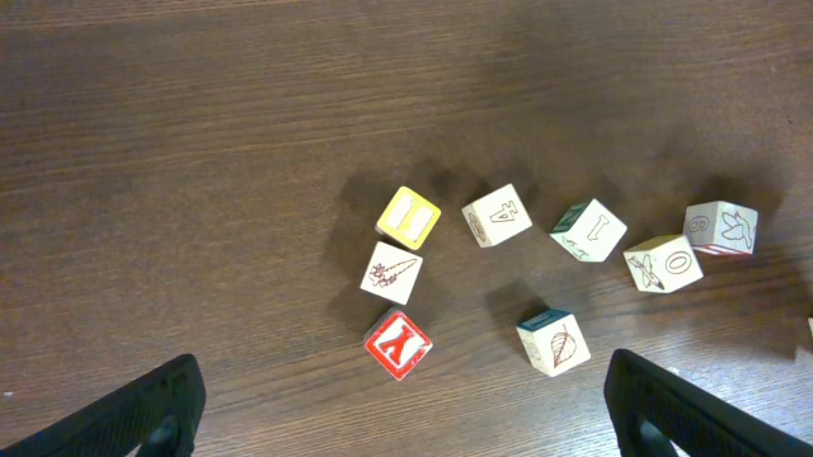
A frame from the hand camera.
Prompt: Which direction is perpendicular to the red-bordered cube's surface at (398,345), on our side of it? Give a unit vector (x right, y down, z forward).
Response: [0.09, -0.09, -0.99]

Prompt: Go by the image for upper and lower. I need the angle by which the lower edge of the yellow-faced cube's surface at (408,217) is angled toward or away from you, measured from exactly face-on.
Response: Toward by 6°.

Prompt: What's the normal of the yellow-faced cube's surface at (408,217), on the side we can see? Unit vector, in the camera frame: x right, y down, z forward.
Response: [0.11, -0.08, -0.99]

